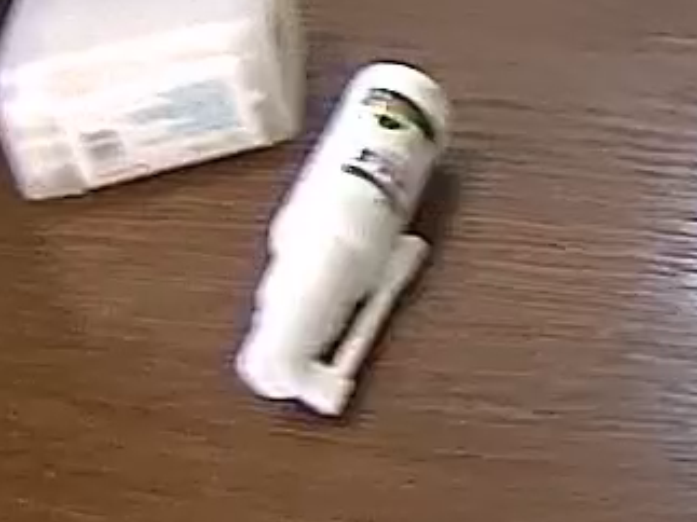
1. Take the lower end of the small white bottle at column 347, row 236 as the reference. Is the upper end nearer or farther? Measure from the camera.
farther
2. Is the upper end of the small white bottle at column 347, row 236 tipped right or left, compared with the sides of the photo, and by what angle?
19° right
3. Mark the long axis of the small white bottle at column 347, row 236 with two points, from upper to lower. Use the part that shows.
column 411, row 66 and column 290, row 409
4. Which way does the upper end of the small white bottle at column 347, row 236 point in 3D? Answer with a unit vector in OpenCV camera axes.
(0.30, -0.79, 0.54)
